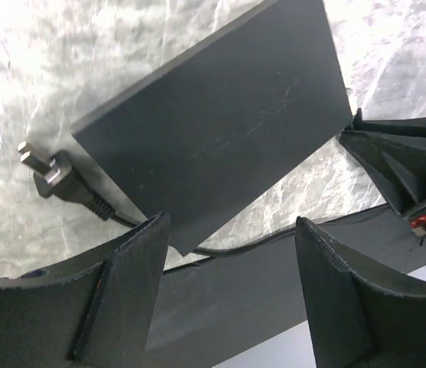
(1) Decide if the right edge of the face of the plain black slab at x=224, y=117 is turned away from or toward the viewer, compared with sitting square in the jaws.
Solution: Away.
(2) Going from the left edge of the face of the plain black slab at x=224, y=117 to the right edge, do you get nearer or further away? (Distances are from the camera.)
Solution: Further away.
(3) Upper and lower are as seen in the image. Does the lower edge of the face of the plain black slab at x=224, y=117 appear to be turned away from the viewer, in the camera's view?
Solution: Yes.
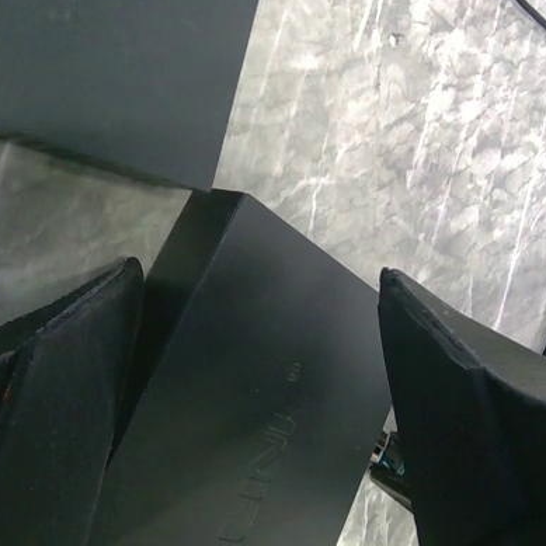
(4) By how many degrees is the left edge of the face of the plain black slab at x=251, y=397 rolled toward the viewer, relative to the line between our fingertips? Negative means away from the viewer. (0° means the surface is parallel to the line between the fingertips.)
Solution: 43
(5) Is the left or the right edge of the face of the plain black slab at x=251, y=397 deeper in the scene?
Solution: Right.
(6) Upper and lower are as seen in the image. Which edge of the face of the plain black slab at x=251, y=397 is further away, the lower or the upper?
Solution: Lower.
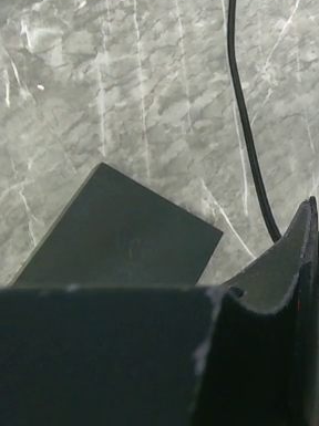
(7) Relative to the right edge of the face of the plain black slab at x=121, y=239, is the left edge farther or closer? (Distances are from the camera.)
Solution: Closer.
